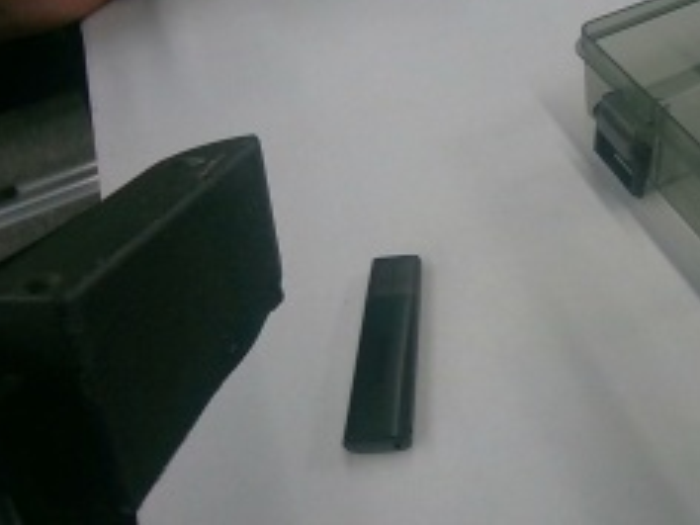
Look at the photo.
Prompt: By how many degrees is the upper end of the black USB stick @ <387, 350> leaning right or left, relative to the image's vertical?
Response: 6° right.

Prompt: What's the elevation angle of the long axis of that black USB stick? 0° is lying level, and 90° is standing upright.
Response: 1°.

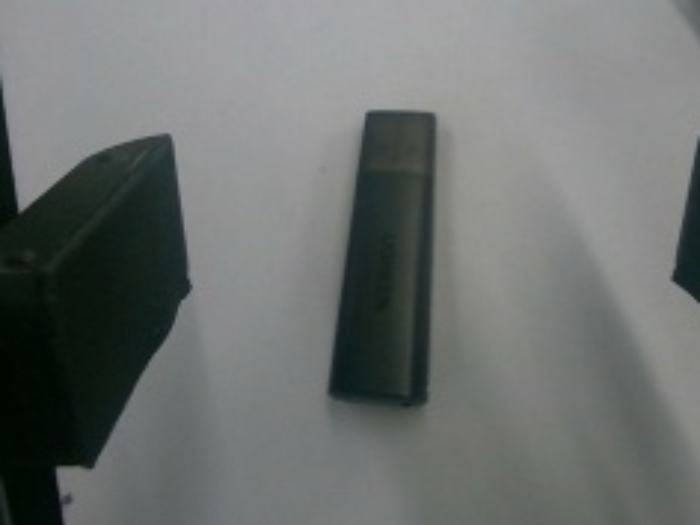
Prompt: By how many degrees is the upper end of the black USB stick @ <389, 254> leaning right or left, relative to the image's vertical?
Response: 6° right.

